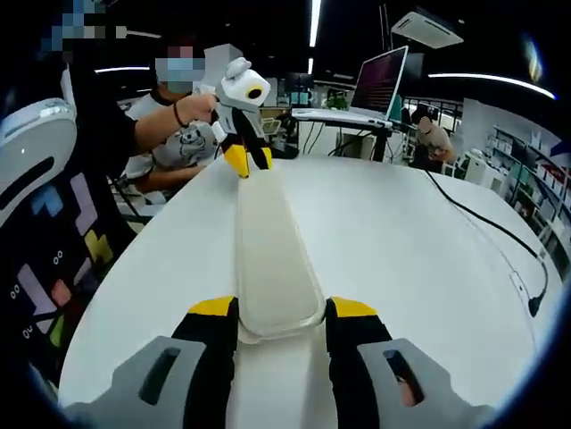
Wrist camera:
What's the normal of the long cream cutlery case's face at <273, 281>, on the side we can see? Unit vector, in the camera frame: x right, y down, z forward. x=-0.03, y=-0.79, z=-0.61
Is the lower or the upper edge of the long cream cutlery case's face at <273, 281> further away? the upper edge
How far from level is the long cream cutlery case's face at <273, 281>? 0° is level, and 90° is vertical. 5 degrees
